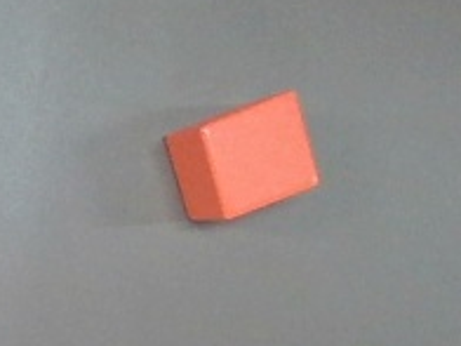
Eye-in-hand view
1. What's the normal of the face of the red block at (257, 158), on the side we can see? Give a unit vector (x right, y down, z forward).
(0.41, -0.01, -0.91)
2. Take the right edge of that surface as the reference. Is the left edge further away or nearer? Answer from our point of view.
Nearer.
